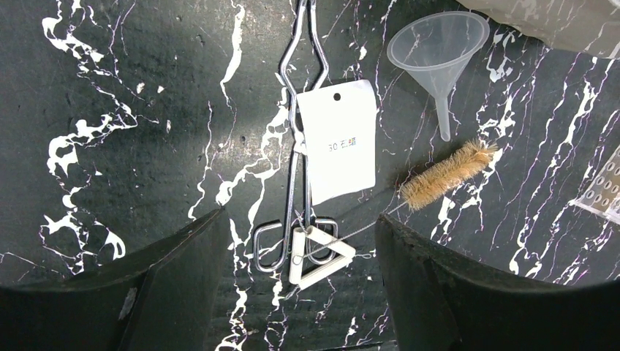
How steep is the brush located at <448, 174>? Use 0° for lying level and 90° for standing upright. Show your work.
Ends: right <495, 144>; left <405, 201>
Axis, left to right (right, down, forward): [0.85, -0.51, 0.15]
Up: [0.31, 0.38, -0.87]
Result: 3°
